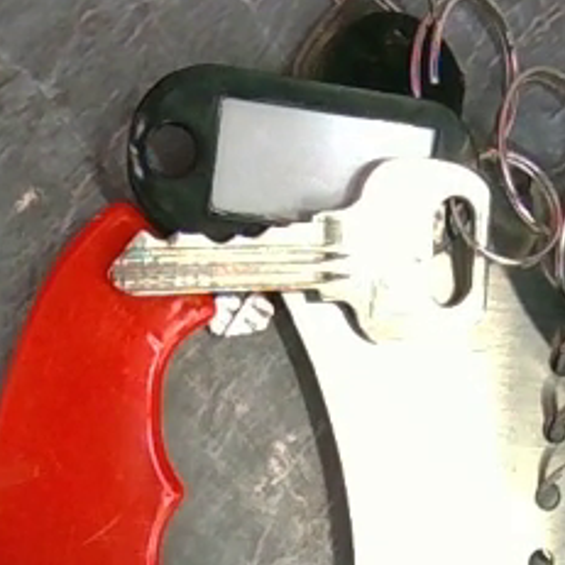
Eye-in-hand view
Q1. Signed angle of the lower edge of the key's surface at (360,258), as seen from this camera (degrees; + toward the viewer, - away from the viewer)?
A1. -6

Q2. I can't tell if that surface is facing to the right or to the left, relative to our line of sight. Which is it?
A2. Right.

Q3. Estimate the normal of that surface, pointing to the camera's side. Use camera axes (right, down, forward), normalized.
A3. (0.27, 0.12, -0.96)

